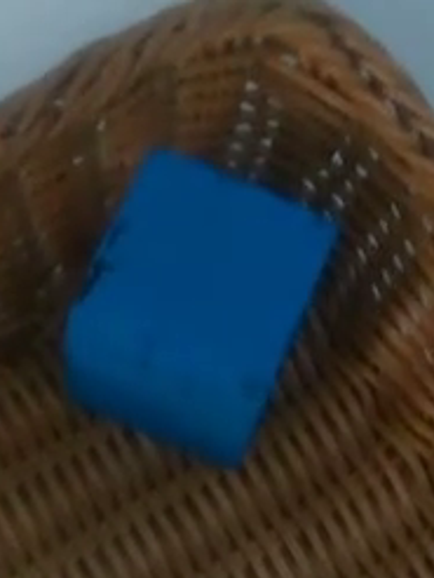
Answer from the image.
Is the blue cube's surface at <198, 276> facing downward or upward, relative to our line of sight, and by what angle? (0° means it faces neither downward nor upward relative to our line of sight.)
Up by 25°.
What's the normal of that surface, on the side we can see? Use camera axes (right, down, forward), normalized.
(0.11, -0.41, -0.90)
